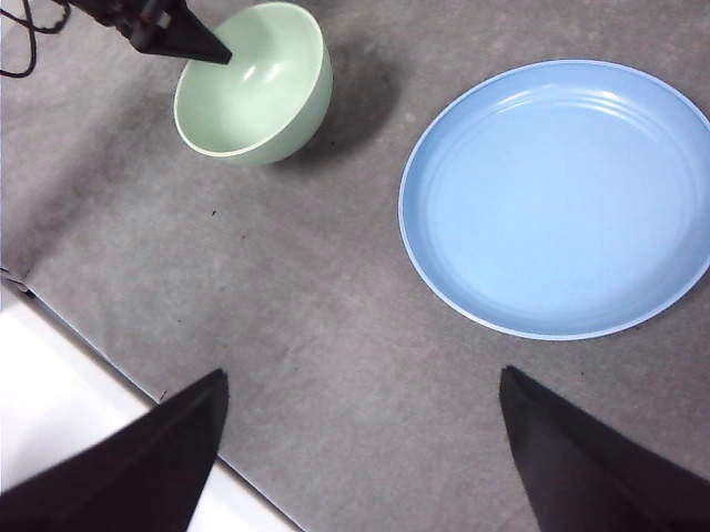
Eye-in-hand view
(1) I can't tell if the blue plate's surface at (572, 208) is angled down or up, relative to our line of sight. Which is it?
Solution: up
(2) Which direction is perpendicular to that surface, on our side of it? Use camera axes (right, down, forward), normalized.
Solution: x=-0.34, y=-0.35, z=-0.87
